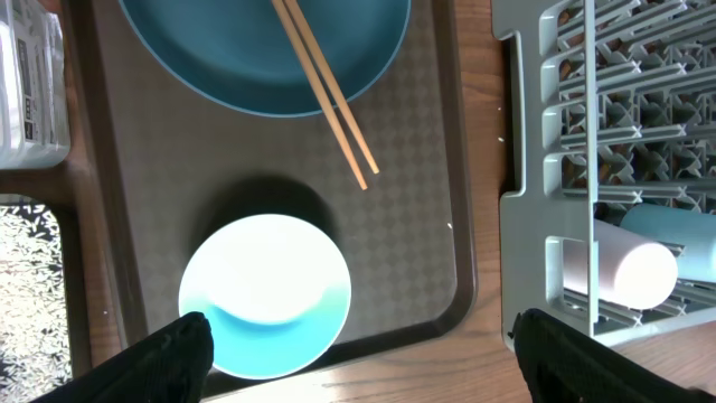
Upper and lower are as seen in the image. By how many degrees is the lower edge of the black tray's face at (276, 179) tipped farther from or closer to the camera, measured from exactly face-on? 0 degrees
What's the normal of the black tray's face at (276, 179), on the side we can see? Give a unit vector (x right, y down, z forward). [0.28, 0.05, -0.96]
